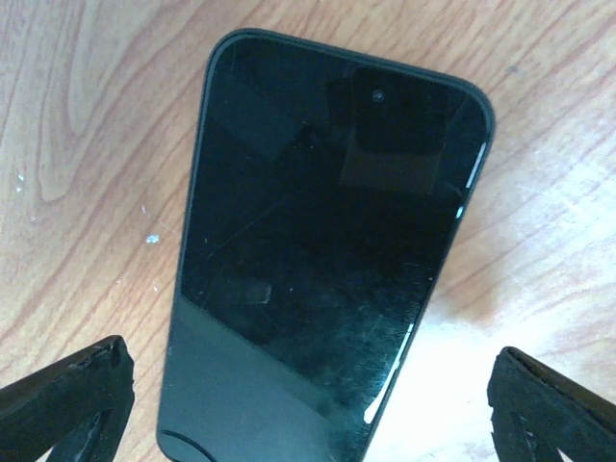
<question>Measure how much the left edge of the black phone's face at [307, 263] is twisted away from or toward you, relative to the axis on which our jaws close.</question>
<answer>away by 9 degrees</answer>
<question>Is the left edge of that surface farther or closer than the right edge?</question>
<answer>farther</answer>
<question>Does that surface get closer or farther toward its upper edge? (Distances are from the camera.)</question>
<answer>closer</answer>
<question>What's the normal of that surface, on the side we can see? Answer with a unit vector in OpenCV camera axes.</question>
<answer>(-0.18, 0.28, -0.94)</answer>
